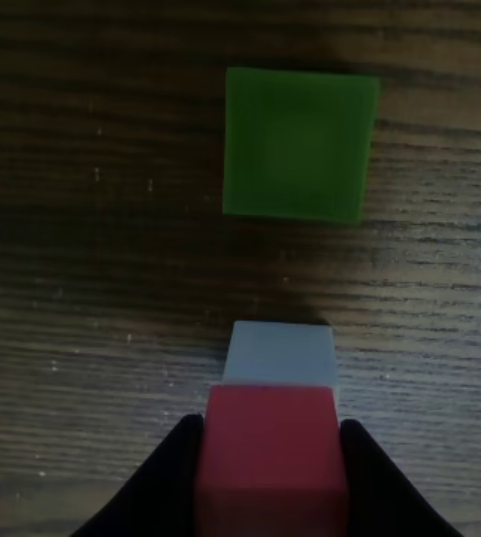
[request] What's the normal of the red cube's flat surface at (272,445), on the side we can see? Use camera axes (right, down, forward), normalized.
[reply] [0.02, -0.88, -0.48]
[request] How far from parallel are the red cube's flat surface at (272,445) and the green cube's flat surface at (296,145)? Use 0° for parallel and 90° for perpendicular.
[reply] 83°
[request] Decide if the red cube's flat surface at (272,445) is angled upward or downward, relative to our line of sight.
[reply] Upward
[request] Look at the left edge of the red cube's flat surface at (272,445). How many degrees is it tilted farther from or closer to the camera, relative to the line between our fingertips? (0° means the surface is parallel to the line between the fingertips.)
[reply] Closer to the camera by 3°
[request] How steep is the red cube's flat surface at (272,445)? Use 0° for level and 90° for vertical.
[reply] 83°
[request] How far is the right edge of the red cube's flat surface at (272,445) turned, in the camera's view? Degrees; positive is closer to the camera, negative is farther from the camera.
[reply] -4
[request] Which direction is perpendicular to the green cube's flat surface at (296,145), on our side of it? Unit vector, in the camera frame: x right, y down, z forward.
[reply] [-0.08, 0.36, -0.93]
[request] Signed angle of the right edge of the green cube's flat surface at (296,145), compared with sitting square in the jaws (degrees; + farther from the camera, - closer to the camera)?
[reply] 2
